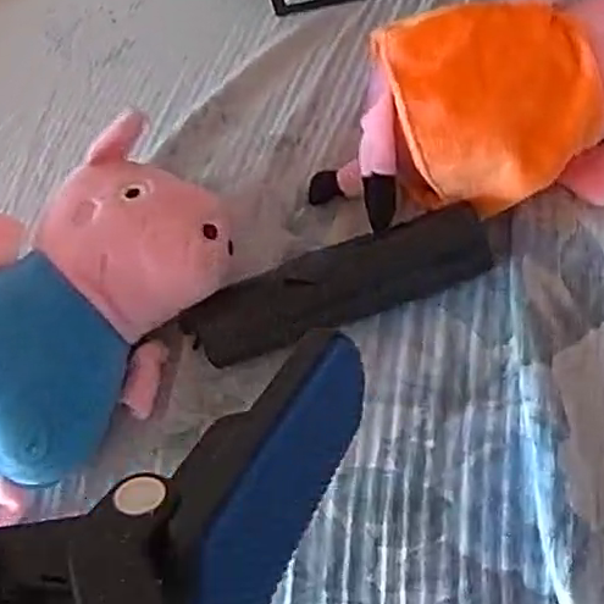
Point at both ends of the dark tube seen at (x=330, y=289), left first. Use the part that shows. (x=159, y=351) and (x=501, y=225)
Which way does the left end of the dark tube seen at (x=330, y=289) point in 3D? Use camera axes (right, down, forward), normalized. (-0.93, 0.35, 0.14)
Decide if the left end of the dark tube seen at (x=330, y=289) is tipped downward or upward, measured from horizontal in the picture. Down
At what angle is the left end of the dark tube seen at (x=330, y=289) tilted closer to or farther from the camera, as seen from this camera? Farther by 6 degrees
